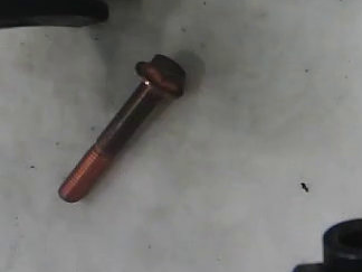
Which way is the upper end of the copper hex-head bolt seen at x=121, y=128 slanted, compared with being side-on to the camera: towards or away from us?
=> towards us
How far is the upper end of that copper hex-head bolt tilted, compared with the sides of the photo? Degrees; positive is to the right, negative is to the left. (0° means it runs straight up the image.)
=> 38
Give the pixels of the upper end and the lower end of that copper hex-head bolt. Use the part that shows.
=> x=174, y=61 and x=65, y=200
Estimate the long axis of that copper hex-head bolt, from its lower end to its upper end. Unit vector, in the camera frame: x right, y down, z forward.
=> [0.55, -0.72, -0.42]
